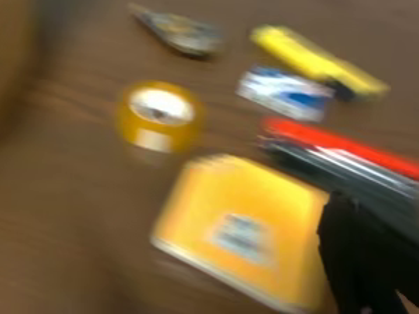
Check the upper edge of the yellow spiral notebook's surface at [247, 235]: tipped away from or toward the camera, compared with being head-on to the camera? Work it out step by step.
Normal (right, down, forward): (0.19, -0.62, -0.76)
Result: away

